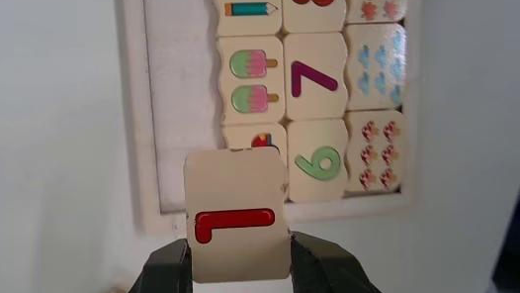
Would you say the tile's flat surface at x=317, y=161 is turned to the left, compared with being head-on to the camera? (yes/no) No
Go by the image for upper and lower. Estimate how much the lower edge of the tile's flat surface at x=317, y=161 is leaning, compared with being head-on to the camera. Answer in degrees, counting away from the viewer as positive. 5
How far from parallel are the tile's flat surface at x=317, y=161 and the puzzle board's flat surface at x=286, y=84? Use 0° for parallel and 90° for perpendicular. 2°
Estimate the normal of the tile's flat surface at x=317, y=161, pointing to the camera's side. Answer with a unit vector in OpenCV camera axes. (0.30, 0.03, -0.95)
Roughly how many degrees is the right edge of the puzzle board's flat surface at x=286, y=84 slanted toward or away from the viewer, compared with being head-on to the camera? Away by 19°
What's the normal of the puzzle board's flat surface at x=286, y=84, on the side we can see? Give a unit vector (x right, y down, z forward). (0.27, 0.04, -0.96)
